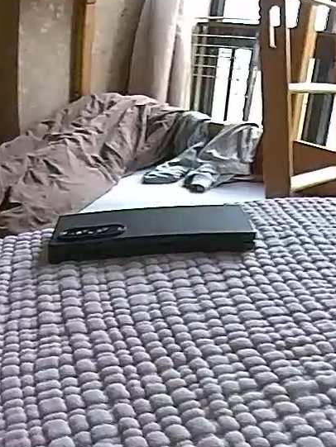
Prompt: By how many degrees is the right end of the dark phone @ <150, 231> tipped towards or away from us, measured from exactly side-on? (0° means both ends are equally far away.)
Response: Away by 4°.

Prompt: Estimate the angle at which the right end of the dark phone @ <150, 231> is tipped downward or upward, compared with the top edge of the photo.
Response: Up by 4°.

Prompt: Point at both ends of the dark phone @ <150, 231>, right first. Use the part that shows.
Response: <256, 227> and <44, 242>

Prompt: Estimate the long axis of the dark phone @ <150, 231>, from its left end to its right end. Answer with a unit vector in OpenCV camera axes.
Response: x=0.99, y=-0.04, z=0.10

